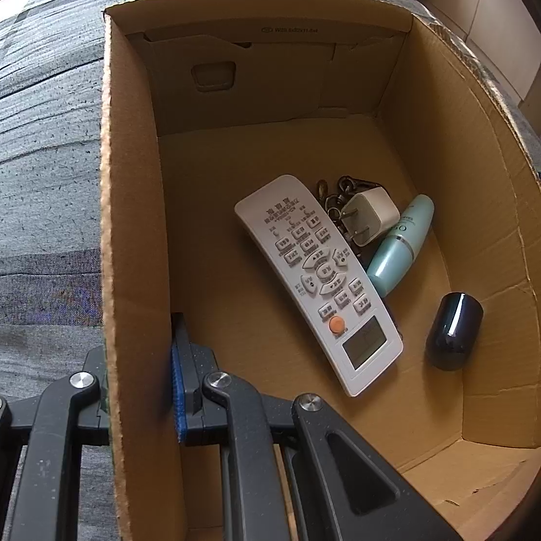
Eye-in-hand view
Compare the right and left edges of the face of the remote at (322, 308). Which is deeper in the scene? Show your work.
Normal (right, down, forward): [0.21, -0.20, -0.96]
Result: the right edge
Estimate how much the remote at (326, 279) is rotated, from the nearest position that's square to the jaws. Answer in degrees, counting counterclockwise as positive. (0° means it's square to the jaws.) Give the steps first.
Ends: upper (259, 185); lower (380, 380)
Axis, lower to upper (right, down, forward): [-0.56, -0.83, 0.05]
Fingers: [-0.39, -0.34, 0.85]
Result: 35
